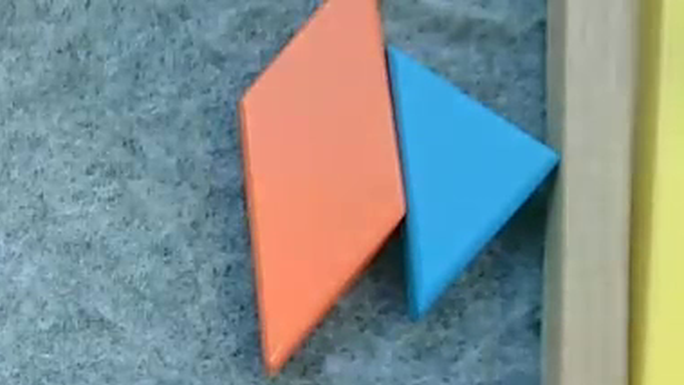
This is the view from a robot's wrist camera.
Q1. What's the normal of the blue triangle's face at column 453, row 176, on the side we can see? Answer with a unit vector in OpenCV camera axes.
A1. (0.10, -0.43, -0.90)

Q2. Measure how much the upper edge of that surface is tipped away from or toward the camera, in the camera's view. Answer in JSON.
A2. {"direction": "away", "degrees": 26}

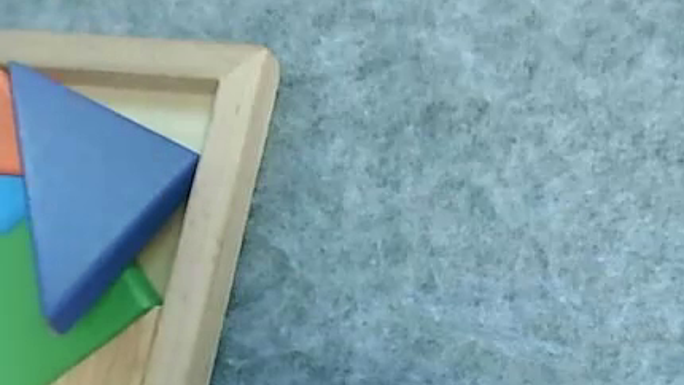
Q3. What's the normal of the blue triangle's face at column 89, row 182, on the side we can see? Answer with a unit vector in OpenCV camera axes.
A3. (-0.08, -0.56, -0.82)

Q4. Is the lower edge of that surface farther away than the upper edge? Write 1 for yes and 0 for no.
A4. 0

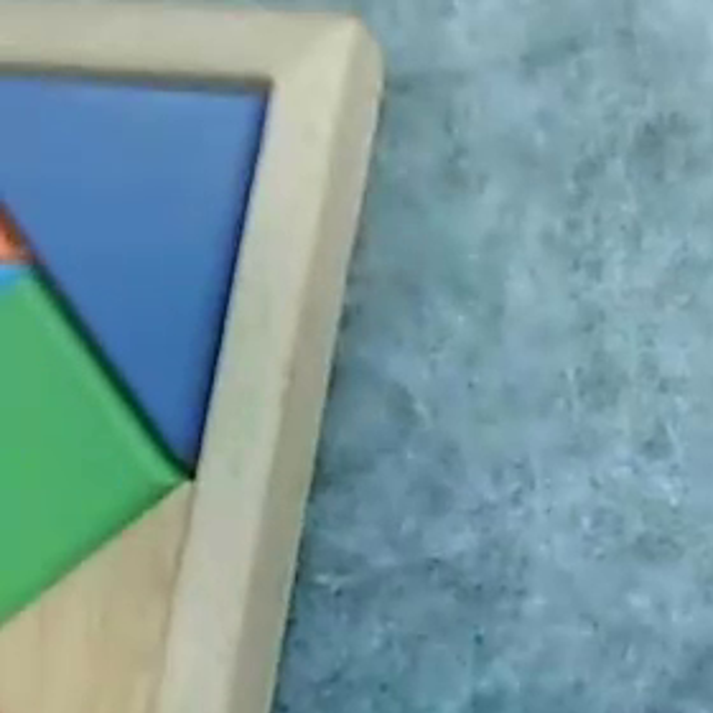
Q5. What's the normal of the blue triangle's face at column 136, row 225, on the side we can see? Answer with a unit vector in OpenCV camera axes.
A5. (-0.42, -0.35, -0.84)

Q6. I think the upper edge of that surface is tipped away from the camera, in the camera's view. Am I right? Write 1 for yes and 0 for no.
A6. 1

